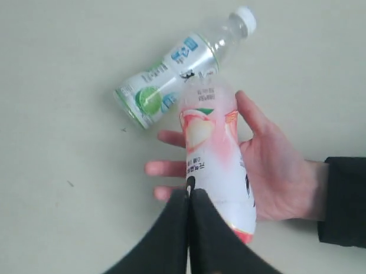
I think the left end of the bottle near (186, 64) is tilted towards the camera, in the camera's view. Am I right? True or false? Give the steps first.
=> Ends: left (127, 113); right (250, 10)
Axis, right to left (right, down, forward): [-0.74, 0.66, -0.16]
Result: true
